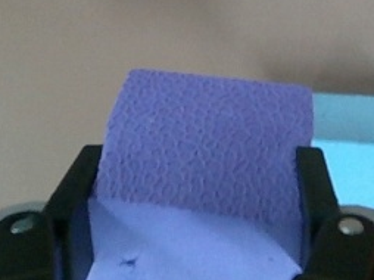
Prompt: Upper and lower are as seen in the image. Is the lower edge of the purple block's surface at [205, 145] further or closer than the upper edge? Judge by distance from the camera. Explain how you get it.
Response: Normal (right, down, forward): x=0.03, y=-0.77, z=-0.63
Result: closer

